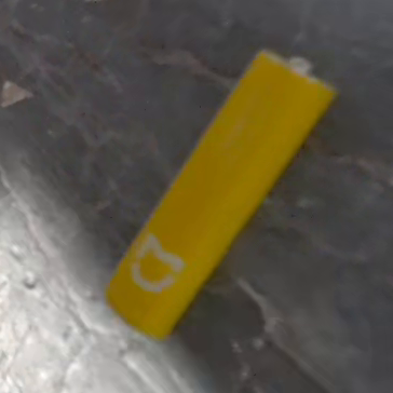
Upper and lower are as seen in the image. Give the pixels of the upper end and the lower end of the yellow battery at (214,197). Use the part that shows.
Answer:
(300,67) and (130,323)
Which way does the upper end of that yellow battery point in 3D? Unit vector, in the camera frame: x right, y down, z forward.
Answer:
x=0.55, y=-0.81, z=-0.19
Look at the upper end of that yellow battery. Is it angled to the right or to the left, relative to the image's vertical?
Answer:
to the right
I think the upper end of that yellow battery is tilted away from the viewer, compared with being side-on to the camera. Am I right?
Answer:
nope
